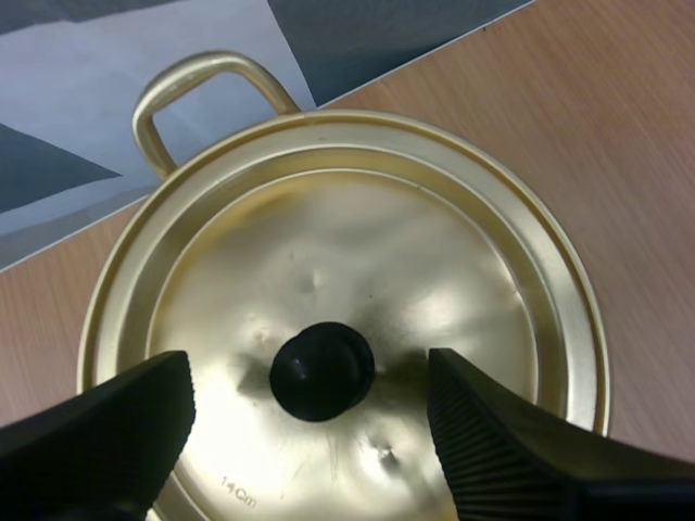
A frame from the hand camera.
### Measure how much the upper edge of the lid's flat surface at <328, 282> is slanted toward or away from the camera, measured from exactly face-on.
6 deg away

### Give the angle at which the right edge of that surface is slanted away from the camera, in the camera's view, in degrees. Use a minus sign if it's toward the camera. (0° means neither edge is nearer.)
-9

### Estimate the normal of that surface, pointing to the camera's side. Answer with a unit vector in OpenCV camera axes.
[-0.12, -0.16, -0.98]

